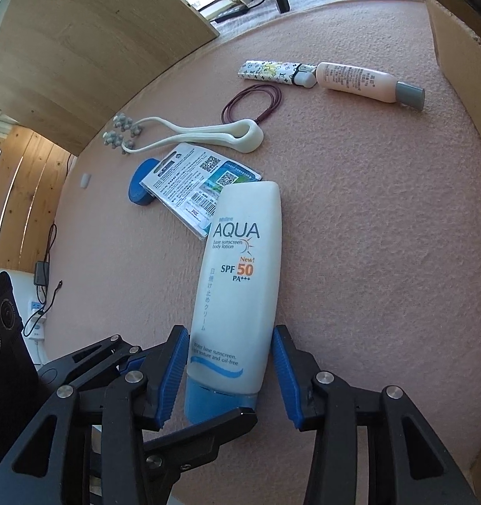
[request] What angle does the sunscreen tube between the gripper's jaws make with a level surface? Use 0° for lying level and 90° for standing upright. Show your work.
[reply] Ends: lower (214, 428); upper (253, 178)
Axis, upper to lower (right, down, forward): x=-0.14, y=0.96, z=-0.24
Up: x=-0.56, y=-0.20, z=-0.80
Result: 5 degrees
